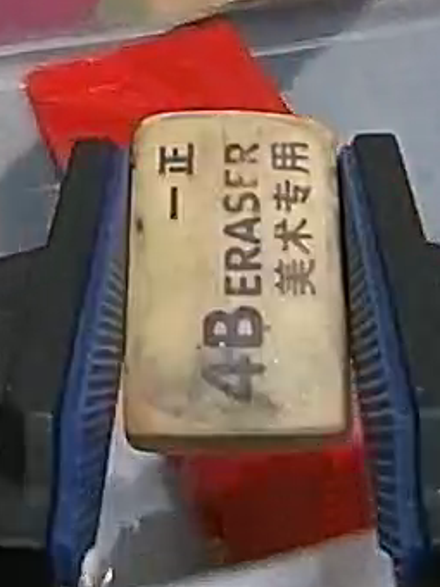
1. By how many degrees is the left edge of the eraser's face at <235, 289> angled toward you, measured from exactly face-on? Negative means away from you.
0
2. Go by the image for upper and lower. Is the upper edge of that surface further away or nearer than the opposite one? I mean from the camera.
Further away.
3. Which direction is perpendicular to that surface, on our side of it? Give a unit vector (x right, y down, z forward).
[-0.01, -0.29, -0.96]
